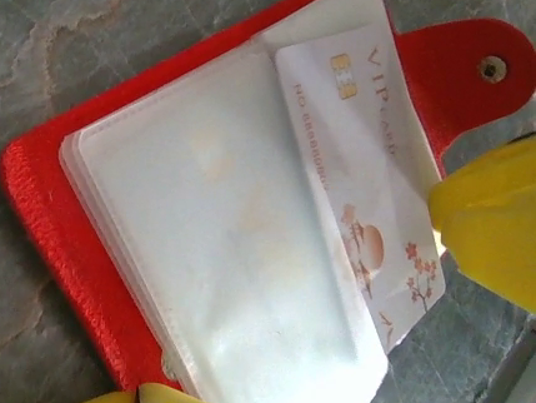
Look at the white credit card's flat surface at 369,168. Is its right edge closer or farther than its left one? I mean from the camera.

Farther.

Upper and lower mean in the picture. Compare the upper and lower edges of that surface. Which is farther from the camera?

Upper.

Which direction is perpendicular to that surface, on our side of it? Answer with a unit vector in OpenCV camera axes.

[0.77, -0.14, -0.63]

